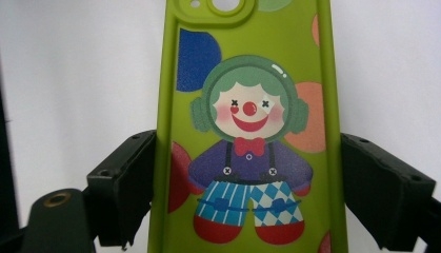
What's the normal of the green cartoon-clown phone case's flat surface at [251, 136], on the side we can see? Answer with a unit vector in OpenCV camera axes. [-0.03, -0.20, -0.98]
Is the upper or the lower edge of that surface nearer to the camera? Lower.
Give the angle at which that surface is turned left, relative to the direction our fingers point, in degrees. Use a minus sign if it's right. 2
